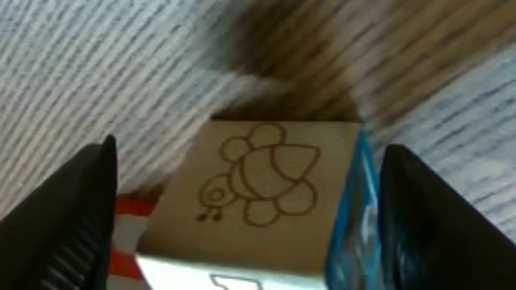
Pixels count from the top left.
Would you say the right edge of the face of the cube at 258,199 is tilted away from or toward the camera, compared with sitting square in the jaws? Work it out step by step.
Normal (right, down, forward): x=-0.21, y=-0.72, z=-0.66
Line between the fingertips: x=1.00, y=0.00, z=0.01
Result: Toward the camera
